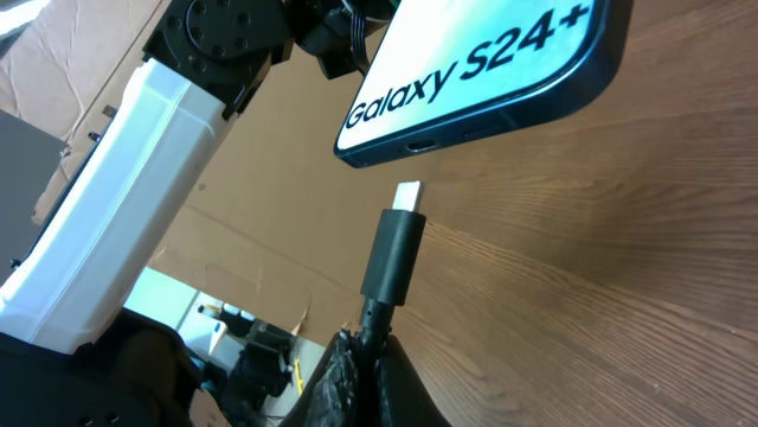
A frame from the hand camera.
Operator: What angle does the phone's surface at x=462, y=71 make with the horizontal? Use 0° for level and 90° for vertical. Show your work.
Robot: Normal (right, down, forward): x=-0.73, y=-0.43, z=-0.52
Up: x=-0.82, y=-0.48, z=-0.33
Result: 12 degrees.
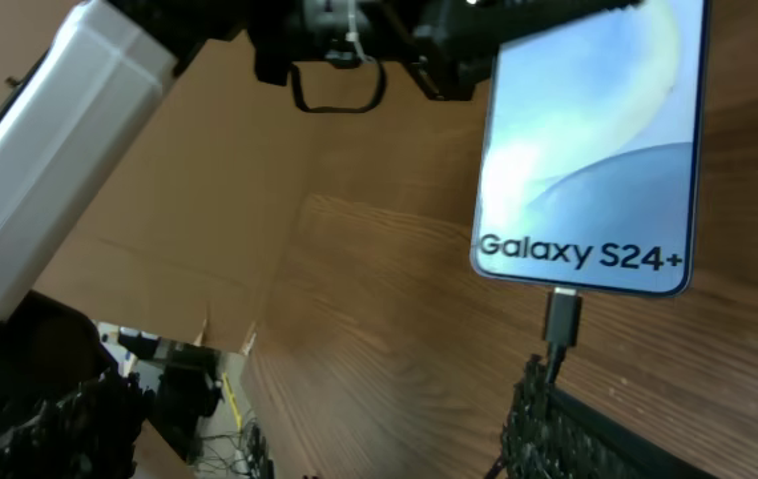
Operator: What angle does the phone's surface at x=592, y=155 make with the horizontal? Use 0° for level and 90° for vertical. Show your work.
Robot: Normal (right, down, forward): x=-0.45, y=-0.18, z=-0.88
Up: x=-0.80, y=-0.31, z=-0.52
Result: 30 degrees.
